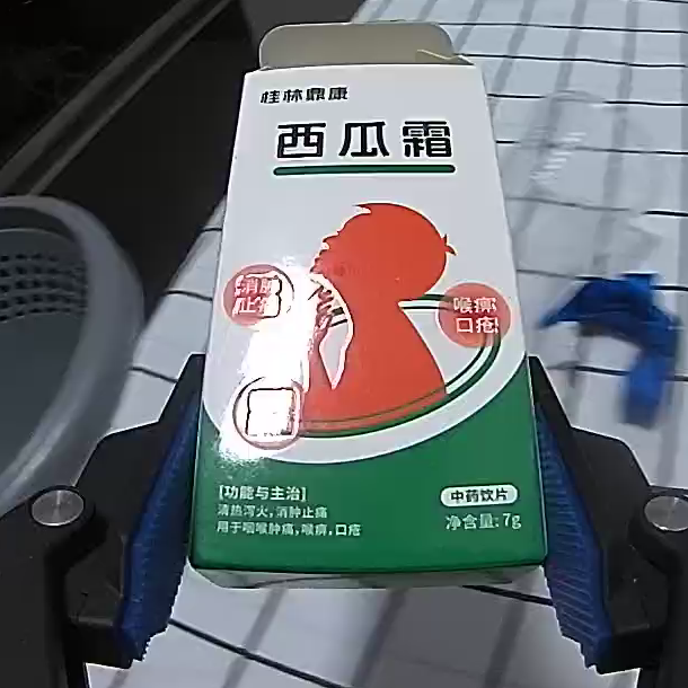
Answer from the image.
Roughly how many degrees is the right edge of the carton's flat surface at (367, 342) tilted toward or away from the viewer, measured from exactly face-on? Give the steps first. Normal (right, down, forward): [-0.04, -0.42, -0.91]
Result: Toward the viewer by 1°.
